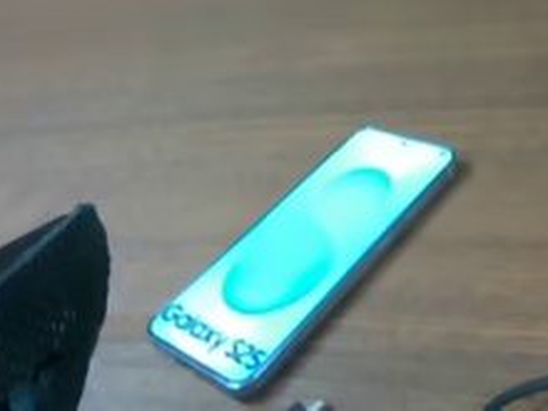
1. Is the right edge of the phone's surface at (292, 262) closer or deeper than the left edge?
closer
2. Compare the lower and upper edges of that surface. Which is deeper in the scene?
upper
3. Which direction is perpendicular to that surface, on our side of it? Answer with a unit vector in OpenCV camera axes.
(-0.34, -0.74, -0.58)
